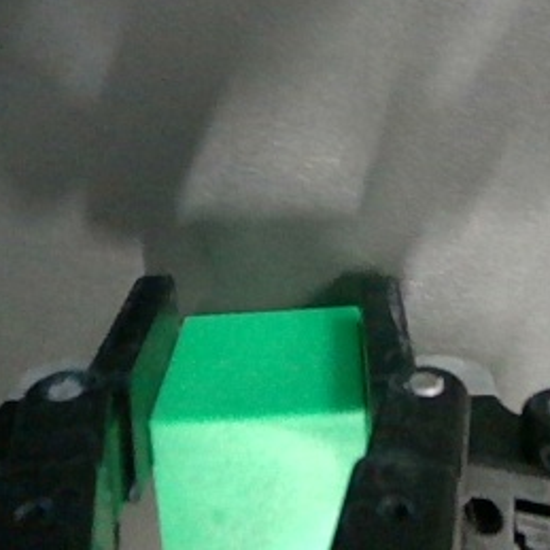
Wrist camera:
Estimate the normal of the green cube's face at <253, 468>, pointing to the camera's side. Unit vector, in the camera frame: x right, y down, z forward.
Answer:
x=-0.03, y=0.41, z=-0.91
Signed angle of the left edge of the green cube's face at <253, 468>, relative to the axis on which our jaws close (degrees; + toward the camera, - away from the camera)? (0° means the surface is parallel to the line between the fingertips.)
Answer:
1
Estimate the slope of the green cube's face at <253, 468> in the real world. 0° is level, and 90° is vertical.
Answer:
7 degrees
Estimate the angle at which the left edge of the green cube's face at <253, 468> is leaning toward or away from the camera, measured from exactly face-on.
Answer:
4 degrees away from the camera
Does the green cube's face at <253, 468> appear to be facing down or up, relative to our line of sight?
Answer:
Down
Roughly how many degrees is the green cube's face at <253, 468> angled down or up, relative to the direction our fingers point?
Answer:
4 degrees down
